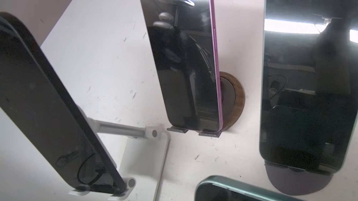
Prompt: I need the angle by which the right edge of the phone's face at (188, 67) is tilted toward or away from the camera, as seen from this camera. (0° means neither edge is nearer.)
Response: 32° toward

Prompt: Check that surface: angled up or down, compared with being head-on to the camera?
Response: down

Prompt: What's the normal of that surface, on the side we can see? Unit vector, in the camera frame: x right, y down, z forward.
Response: (-0.55, 0.30, -0.78)

